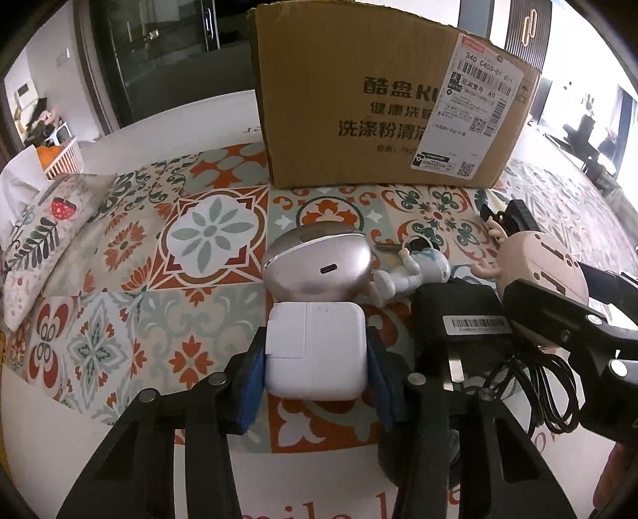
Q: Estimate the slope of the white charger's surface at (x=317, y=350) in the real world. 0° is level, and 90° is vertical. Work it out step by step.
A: Normal (right, down, forward): [-0.01, -0.54, -0.84]
Up: [0.00, -0.59, -0.81]
Result: 3 degrees.
